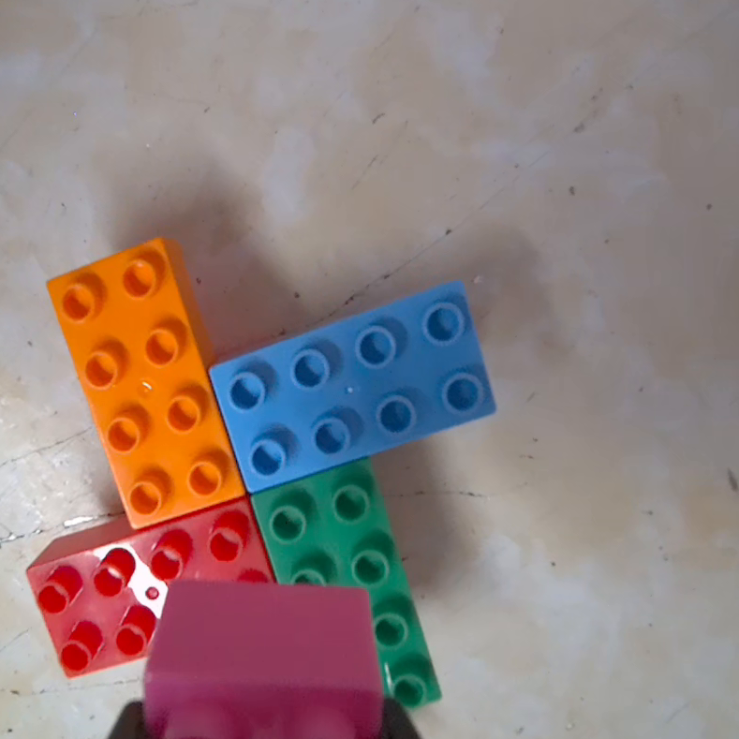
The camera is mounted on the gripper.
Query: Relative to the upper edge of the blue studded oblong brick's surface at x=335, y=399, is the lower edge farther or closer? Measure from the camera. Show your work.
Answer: Normal (right, down, forward): [0.10, 0.10, -0.99]
Result: farther
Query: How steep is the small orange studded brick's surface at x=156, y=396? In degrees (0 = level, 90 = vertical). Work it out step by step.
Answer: Normal (right, down, forward): [0.09, 0.12, -0.99]
Up: [0.11, 0.13, -0.98]
Result: 2°
